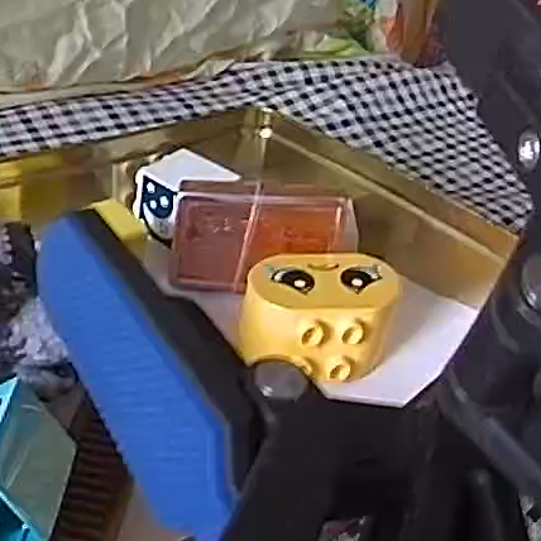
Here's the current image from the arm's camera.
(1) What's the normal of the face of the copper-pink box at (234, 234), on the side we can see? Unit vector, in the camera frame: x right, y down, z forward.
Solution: (0.00, 0.41, -0.91)
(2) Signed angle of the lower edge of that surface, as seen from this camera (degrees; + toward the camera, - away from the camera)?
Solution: -21
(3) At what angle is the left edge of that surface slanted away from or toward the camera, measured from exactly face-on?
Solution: away from the camera by 3°
